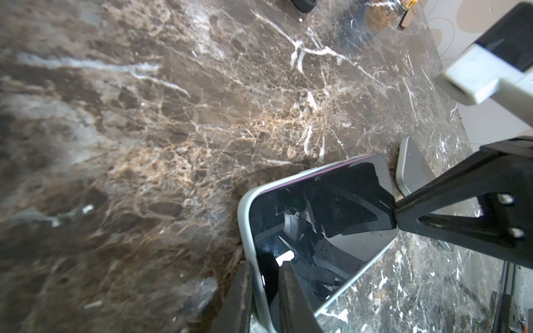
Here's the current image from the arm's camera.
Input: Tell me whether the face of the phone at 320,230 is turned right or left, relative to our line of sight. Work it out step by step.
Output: Normal (right, down, forward): [0.54, -0.21, -0.82]
Result: right
